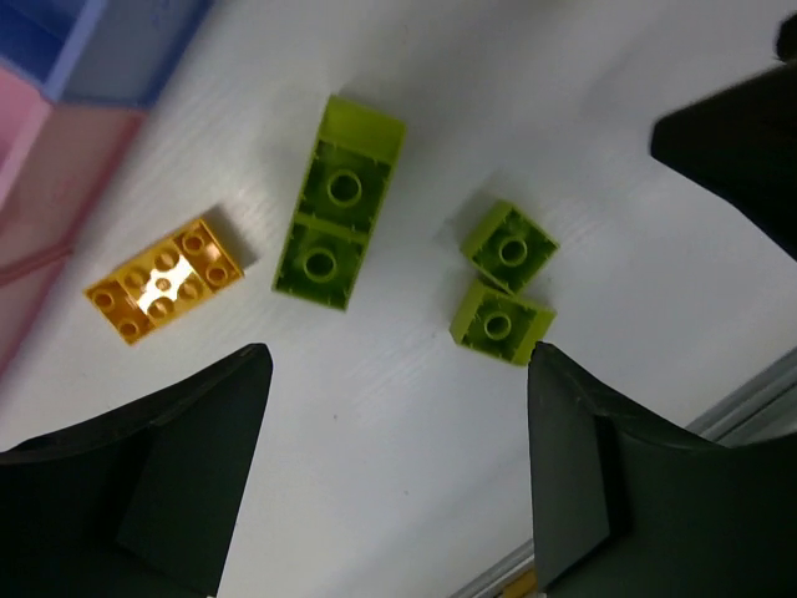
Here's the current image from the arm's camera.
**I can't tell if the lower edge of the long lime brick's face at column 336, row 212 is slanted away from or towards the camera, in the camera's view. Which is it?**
Away

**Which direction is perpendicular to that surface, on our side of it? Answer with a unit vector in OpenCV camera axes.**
x=0.06, y=0.31, z=-0.95

